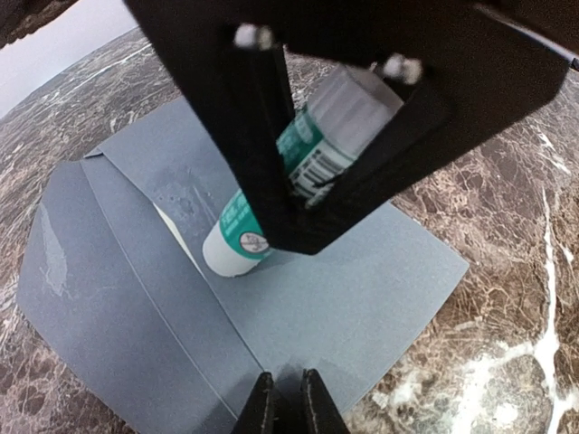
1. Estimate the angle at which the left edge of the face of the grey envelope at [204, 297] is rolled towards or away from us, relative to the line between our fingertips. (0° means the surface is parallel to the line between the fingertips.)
Away by 4 degrees
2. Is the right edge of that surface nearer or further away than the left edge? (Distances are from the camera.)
Nearer
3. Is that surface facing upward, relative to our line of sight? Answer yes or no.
Yes
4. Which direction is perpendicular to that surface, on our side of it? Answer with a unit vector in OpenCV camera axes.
(-0.08, -0.61, -0.79)
